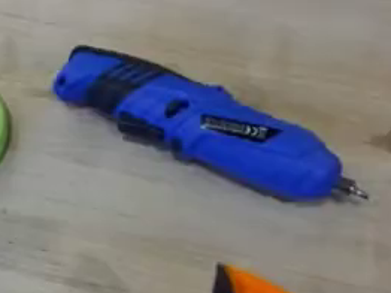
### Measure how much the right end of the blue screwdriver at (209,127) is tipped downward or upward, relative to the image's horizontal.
25 deg downward

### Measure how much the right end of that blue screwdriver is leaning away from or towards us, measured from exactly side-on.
7 deg towards us

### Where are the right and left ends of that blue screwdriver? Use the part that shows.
(366,199) and (63,60)

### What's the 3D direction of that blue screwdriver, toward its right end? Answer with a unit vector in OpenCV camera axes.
[0.89, 0.44, -0.11]

